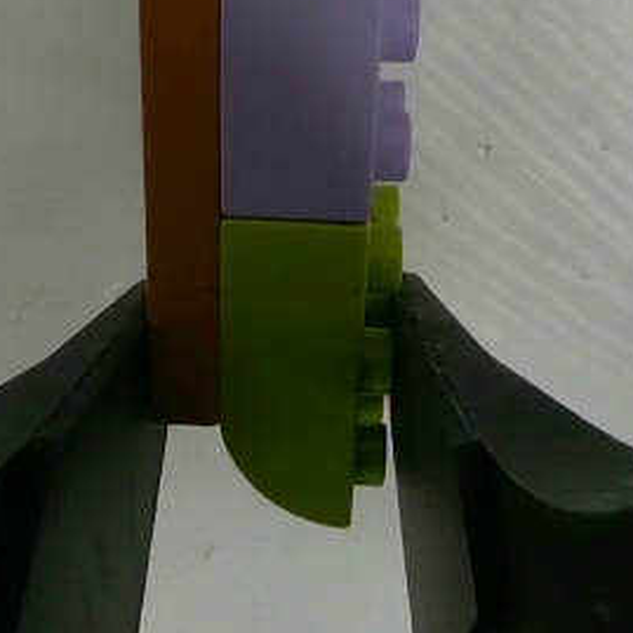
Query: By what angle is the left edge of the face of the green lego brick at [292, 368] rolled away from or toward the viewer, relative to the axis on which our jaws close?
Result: away by 4 degrees
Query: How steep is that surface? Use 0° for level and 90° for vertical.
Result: 3 degrees
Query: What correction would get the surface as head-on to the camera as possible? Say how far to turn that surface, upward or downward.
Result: turn it up by 30 degrees
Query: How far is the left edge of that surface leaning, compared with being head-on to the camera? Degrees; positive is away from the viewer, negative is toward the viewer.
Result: 6
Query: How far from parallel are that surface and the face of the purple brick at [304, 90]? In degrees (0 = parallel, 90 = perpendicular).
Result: 1 degree
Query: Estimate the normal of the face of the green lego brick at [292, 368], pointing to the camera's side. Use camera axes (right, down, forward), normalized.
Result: [-0.07, 0.45, -0.89]
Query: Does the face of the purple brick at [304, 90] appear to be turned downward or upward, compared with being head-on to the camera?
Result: down
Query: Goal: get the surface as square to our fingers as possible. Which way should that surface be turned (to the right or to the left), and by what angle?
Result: turn it right by 4 degrees
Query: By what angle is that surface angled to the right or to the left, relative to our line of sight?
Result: left by 4 degrees
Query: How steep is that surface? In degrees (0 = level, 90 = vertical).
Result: 4 degrees
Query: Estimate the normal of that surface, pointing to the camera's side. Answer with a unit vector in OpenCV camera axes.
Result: [-0.06, 0.46, -0.89]
